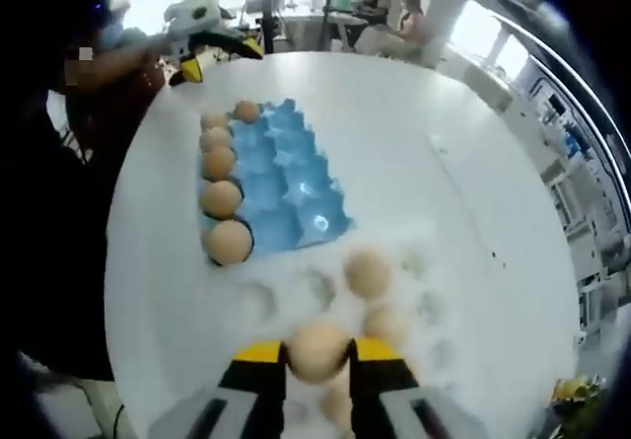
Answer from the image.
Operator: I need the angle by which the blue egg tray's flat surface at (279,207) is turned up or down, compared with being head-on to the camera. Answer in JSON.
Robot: {"direction": "up", "degrees": 26}
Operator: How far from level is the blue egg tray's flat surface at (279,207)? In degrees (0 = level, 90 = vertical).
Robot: 2°
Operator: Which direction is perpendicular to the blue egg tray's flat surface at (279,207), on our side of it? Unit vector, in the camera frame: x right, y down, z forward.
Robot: [0.05, -0.38, -0.92]
